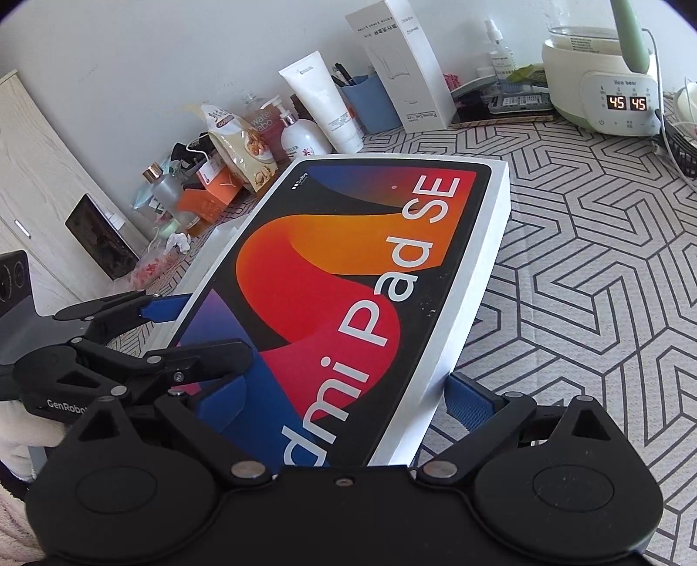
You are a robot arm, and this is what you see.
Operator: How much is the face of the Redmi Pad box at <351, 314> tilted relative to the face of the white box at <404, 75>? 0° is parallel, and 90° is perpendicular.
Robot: 87°
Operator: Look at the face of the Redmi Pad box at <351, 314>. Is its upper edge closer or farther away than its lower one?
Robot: Farther away
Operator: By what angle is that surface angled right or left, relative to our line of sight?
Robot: 25° left
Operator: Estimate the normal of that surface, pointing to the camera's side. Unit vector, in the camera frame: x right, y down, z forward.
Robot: (-0.38, -0.57, -0.73)
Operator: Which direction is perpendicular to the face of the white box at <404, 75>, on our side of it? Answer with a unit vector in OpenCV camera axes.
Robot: (-0.51, 0.76, -0.40)
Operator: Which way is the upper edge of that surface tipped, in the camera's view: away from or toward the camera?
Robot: Toward the camera
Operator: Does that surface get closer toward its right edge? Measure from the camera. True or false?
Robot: True
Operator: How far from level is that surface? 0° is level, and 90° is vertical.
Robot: 90°
